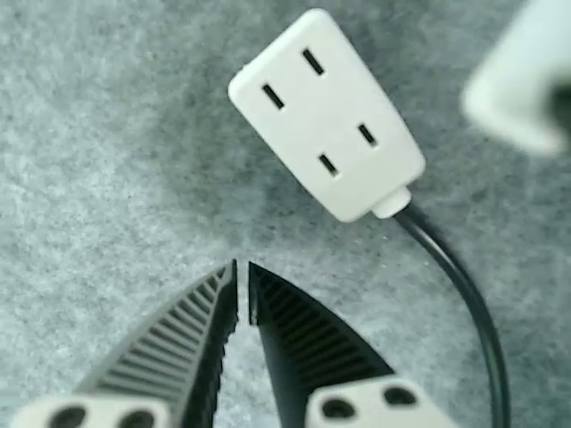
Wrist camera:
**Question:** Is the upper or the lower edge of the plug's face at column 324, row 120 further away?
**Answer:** Lower

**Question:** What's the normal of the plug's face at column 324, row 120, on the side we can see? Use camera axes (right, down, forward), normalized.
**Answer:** x=-0.09, y=0.38, z=-0.92

